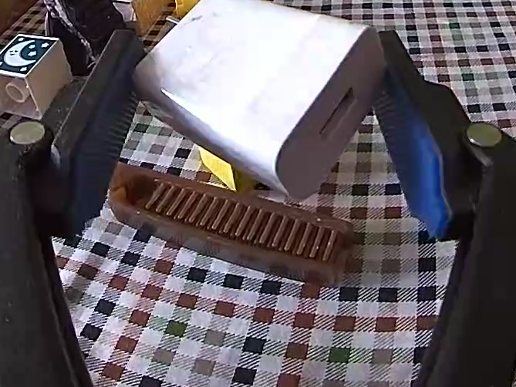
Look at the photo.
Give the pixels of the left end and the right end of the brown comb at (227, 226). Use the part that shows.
(109, 184) and (348, 255)

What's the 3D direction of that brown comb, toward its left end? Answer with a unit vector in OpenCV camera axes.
x=-0.92, y=-0.25, z=0.30

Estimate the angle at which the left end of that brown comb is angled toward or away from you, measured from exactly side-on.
21° away.

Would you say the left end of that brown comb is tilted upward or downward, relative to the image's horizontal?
Up.

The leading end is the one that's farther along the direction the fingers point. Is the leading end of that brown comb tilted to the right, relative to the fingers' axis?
No.

